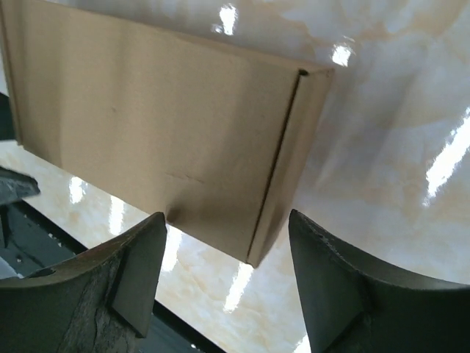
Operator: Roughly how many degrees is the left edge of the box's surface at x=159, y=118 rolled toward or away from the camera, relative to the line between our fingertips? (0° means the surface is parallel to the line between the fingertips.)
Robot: 27 degrees away from the camera
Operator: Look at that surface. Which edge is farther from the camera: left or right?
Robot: the left edge
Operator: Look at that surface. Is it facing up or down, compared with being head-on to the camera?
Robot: down
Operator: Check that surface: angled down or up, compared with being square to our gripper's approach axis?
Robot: up
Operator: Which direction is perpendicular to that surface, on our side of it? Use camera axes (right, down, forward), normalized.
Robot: x=-0.45, y=0.31, z=-0.84
